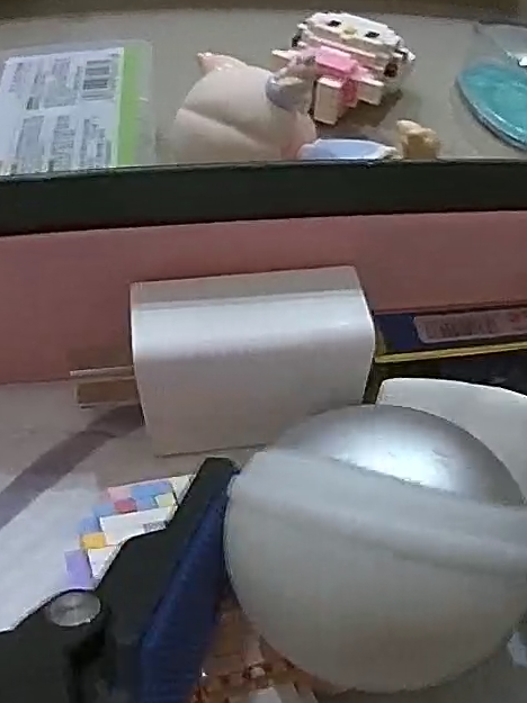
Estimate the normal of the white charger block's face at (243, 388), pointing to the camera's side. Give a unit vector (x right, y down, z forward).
x=0.13, y=0.73, z=-0.68
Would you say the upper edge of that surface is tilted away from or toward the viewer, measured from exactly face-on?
toward
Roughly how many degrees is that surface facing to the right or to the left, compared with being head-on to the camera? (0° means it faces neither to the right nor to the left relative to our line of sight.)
right by 10 degrees
